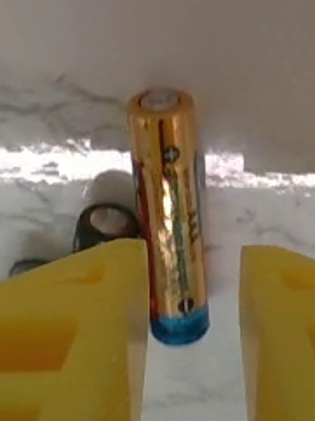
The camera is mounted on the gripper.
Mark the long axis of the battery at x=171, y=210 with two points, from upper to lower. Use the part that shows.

x=162, y=88 and x=182, y=344

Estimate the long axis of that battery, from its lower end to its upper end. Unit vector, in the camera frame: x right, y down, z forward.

(-0.08, -0.85, -0.53)

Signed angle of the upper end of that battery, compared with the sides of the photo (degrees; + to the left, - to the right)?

4

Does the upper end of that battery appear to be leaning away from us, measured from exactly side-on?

no

